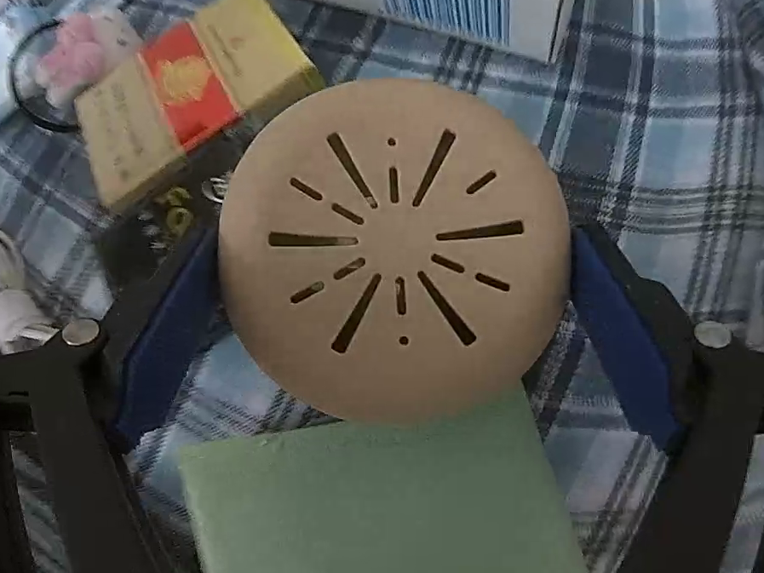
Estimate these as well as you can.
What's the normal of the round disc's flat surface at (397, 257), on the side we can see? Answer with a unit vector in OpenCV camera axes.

x=-0.04, y=-0.07, z=-1.00

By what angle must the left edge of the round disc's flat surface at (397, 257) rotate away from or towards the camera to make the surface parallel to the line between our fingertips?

turn it towards the camera by 1 degree

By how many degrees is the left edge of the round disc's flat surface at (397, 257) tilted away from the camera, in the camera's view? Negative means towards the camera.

1

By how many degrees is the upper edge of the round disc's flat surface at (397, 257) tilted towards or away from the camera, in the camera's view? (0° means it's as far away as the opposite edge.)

away from the camera by 7 degrees

